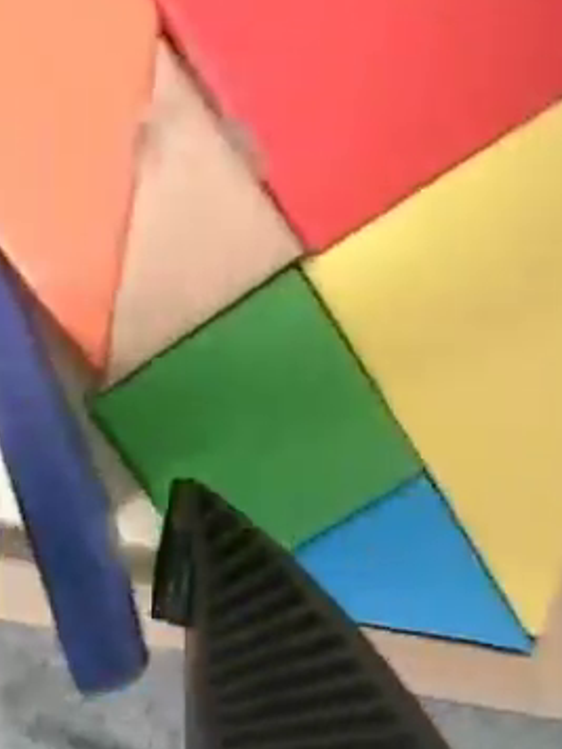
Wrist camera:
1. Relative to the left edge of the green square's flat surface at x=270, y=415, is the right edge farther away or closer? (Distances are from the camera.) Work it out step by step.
Normal (right, down, forward): x=0.19, y=0.21, z=-0.96
Result: Farther away.
